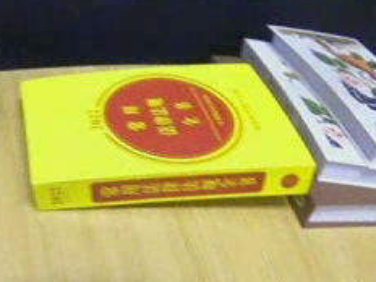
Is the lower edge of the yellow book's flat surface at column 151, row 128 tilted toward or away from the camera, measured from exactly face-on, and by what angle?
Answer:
toward the camera by 50 degrees
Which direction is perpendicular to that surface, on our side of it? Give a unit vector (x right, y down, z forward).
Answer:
[0.07, -0.75, -0.66]
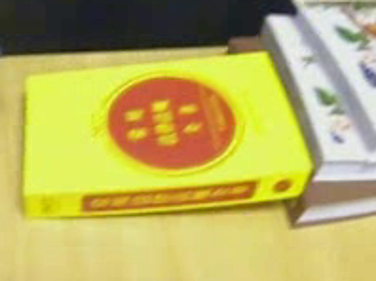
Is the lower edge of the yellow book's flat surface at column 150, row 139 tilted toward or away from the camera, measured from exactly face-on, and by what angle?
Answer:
toward the camera by 43 degrees
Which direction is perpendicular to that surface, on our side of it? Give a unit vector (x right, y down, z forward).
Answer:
[0.10, -0.67, -0.73]
